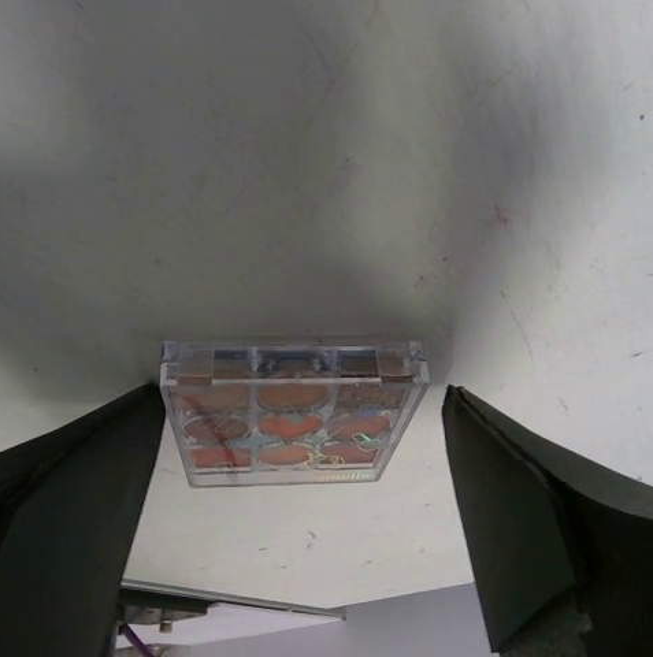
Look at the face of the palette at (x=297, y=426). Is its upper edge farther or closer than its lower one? closer
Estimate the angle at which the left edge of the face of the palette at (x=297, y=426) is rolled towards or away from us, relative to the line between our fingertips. towards us by 5°
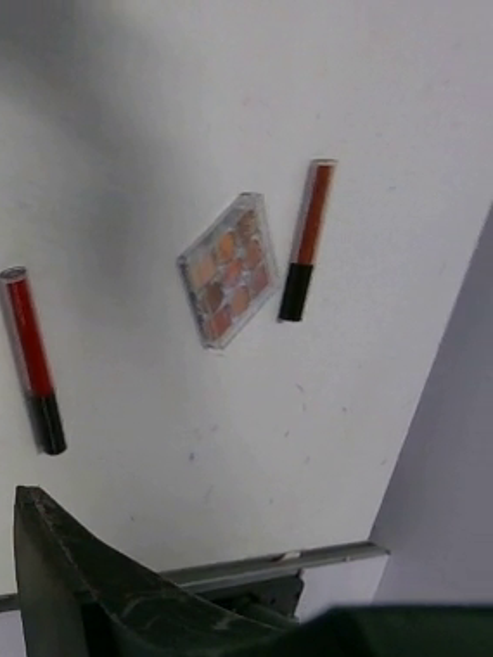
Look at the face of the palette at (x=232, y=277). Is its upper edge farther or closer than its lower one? closer
